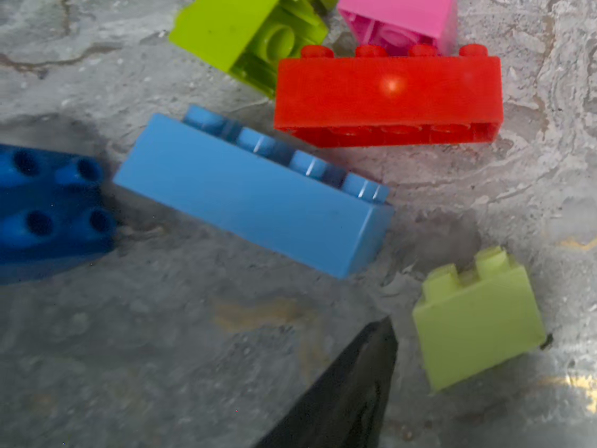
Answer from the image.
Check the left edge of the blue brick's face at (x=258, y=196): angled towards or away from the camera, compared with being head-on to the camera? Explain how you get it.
Normal (right, down, forward): [-0.40, 0.02, -0.92]
Result: away
